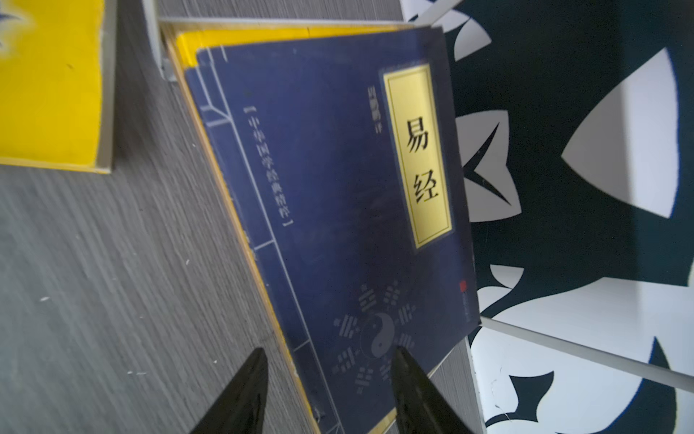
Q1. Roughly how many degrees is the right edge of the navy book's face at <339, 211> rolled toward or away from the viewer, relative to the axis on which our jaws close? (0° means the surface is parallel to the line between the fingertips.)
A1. Away from the viewer by 26 deg.

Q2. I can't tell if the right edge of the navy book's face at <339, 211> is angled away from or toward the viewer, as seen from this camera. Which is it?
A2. Away from the viewer.

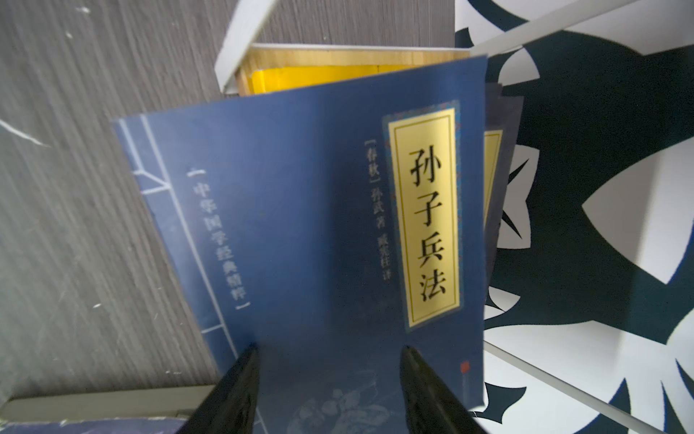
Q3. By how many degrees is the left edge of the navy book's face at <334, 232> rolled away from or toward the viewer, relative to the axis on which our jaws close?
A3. Toward the viewer by 17 deg.

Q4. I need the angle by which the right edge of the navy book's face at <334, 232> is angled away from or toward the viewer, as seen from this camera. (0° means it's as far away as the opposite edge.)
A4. Away from the viewer by 19 deg.

